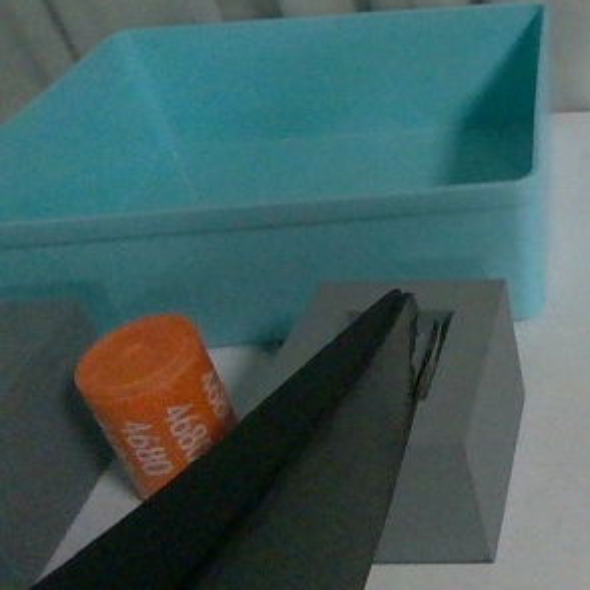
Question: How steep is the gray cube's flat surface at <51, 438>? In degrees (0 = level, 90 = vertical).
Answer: 90 deg.

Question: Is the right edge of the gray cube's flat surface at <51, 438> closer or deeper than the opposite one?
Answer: Deeper.

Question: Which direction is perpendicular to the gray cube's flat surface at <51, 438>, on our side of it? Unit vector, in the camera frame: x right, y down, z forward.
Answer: [0.92, 0.01, -0.40]

